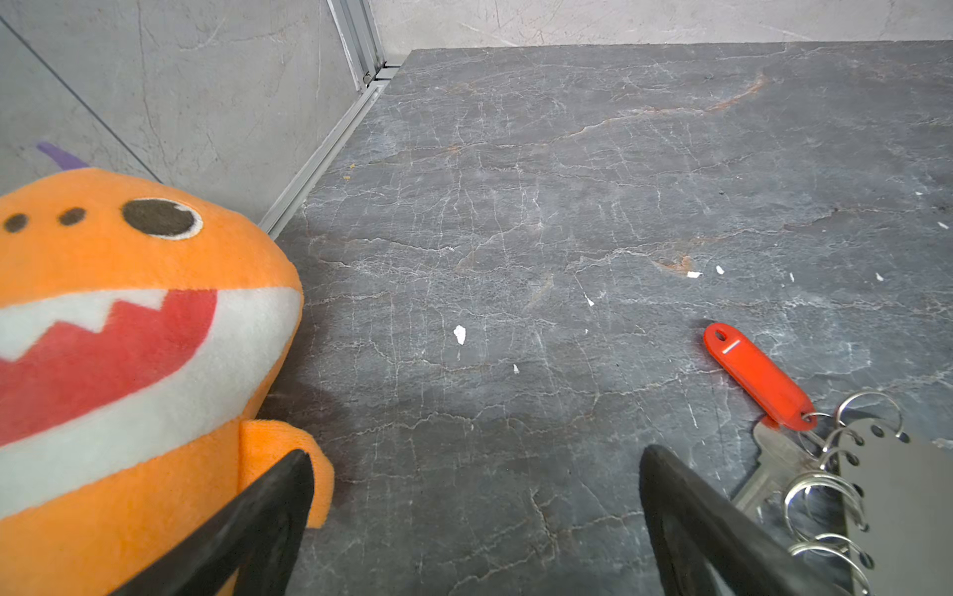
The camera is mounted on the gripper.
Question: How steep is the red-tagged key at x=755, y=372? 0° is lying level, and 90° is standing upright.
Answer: 3°.

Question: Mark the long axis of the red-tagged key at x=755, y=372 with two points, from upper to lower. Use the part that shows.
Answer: x=709, y=325 and x=810, y=429

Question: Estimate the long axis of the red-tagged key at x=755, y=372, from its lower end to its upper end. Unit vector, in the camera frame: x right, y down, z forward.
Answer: [-0.44, -0.75, 0.50]

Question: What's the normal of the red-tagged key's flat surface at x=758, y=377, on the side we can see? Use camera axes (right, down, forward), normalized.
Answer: [-0.03, -0.53, -0.85]

